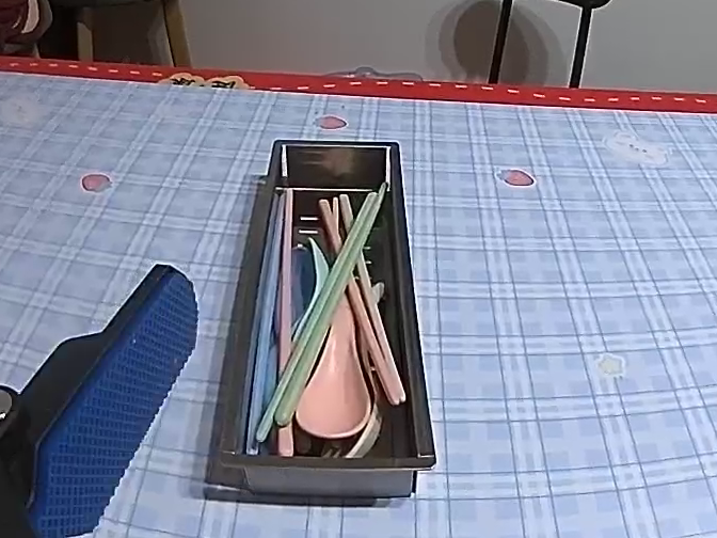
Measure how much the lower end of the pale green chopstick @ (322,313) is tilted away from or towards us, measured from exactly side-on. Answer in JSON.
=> {"direction": "towards", "degrees": 46}
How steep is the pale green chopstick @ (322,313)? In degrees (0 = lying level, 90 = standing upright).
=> 2 degrees
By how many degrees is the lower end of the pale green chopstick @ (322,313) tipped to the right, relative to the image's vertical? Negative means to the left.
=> -24
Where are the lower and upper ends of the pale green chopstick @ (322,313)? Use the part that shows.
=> (263,444) and (381,182)
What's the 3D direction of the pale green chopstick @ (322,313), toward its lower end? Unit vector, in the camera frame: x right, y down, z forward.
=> x=-0.26, y=0.61, z=-0.75
